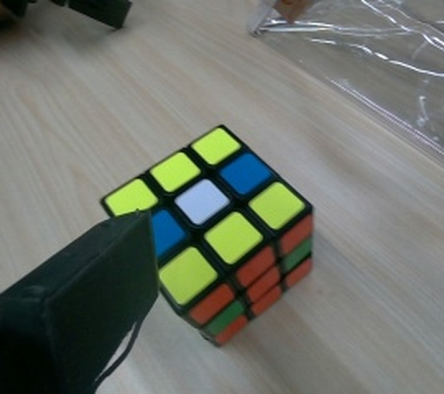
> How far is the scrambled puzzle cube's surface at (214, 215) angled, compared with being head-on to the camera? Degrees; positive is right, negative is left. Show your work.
Normal (right, down, forward): [-0.25, -0.50, -0.83]
Result: -18
